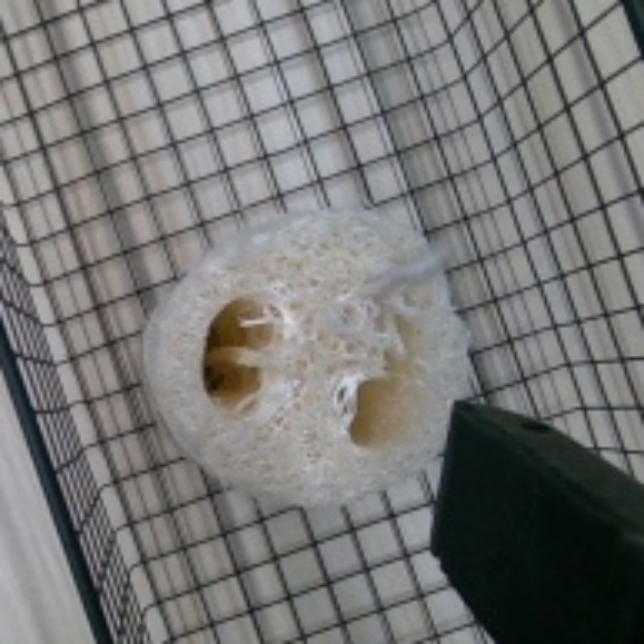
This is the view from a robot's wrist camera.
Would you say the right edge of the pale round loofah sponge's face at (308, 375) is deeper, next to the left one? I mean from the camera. yep
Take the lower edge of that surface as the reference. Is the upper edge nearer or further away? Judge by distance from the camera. nearer
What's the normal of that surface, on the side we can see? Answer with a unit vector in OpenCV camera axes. (0.16, 0.12, -0.98)
